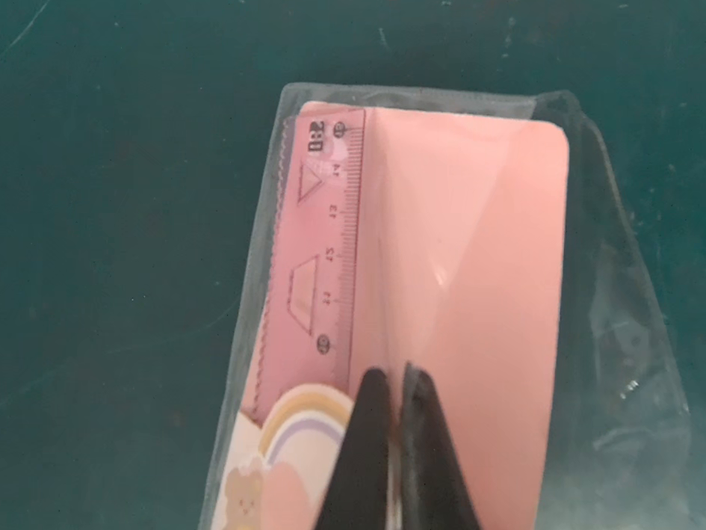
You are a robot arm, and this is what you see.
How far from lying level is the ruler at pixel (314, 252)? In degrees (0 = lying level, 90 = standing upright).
6°
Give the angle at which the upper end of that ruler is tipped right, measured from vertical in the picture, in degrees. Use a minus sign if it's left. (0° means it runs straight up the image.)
6
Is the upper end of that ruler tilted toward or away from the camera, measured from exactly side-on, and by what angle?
away from the camera by 5°
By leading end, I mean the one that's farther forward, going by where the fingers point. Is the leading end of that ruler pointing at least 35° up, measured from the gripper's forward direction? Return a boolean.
true
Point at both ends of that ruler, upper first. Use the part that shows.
(330, 104) and (295, 422)
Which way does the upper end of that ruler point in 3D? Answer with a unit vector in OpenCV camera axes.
(0.08, -0.99, 0.06)
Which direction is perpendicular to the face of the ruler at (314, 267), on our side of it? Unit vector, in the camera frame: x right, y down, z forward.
(-0.35, -0.09, -0.93)
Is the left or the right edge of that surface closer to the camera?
the right edge
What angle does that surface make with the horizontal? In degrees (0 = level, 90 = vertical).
12°
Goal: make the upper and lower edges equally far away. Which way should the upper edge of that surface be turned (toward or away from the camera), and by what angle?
turn it toward the camera by 6°
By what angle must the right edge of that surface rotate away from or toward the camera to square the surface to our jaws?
turn it away from the camera by 16°
